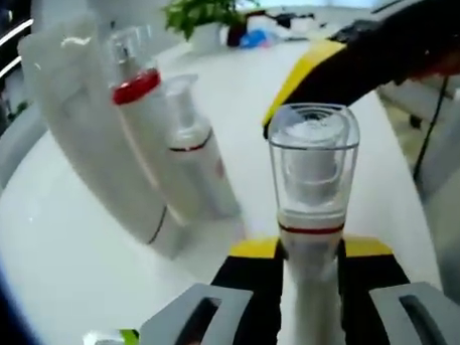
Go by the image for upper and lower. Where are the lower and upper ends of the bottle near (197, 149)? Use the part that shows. (230, 218) and (172, 77)
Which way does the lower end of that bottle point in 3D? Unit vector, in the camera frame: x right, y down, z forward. [0.29, 0.75, 0.59]
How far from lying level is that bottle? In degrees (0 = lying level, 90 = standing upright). 84°
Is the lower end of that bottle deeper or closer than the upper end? deeper
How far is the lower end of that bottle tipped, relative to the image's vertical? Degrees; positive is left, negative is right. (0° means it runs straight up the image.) -22
